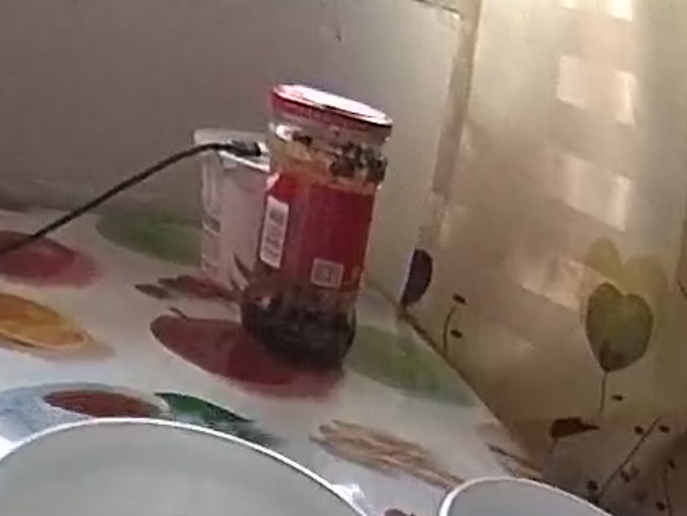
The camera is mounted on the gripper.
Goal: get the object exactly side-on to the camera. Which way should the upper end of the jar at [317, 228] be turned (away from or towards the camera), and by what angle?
Turn it away from the camera by 12 degrees.
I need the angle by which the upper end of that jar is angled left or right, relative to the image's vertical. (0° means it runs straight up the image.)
Right by 9 degrees.
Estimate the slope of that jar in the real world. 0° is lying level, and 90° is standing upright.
88 degrees.
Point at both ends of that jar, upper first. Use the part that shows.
[334, 94] and [292, 362]
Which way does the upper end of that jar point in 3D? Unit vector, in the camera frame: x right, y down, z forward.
x=0.23, y=-0.95, z=-0.23
